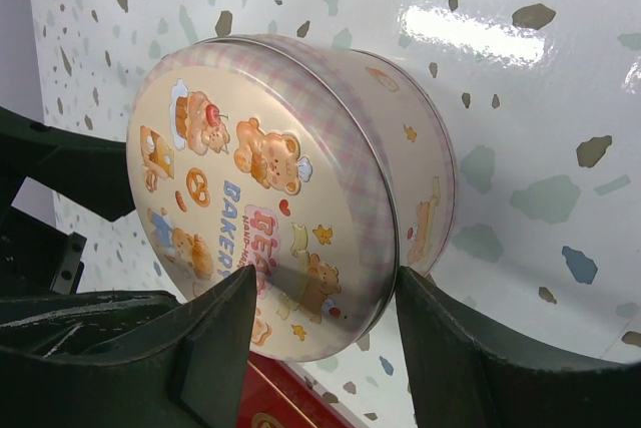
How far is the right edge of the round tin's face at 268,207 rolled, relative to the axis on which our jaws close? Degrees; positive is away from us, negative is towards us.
-33

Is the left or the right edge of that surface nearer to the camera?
the right edge

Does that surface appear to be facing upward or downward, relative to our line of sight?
downward

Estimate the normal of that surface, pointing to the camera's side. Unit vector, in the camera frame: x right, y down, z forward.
(-0.57, 0.34, -0.75)

